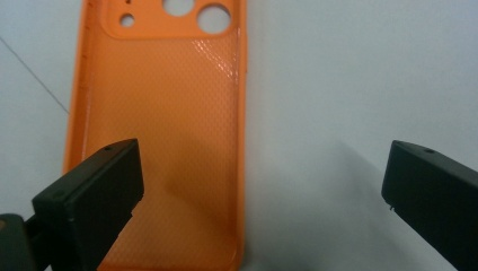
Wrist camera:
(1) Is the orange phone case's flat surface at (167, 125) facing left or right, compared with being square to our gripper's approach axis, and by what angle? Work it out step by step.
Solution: Normal (right, down, forward): (0.00, -0.16, -0.99)
Fingers: (-0.01, -0.31, 0.95)
Result: Left by 1°.
